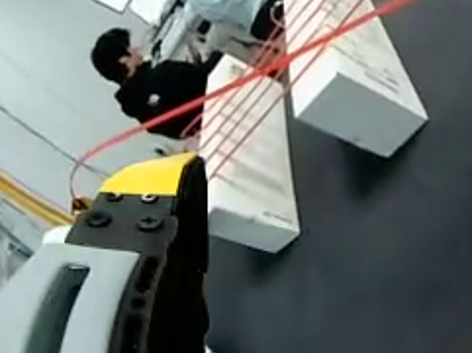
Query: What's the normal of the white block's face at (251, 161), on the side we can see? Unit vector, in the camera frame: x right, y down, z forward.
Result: (0.48, -0.53, -0.70)
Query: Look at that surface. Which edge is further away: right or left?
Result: the right edge
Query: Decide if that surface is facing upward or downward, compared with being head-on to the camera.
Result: upward
